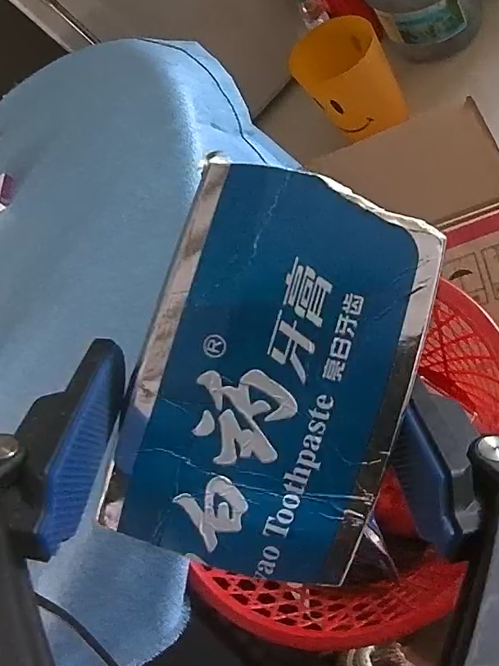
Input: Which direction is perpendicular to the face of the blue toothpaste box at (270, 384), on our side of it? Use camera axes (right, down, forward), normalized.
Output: (-0.12, -0.03, -0.99)
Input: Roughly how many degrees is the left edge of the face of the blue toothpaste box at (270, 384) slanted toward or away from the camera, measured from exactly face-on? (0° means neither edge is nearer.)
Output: 4° away
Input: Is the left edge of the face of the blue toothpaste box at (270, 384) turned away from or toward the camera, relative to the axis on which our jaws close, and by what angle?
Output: 8° away
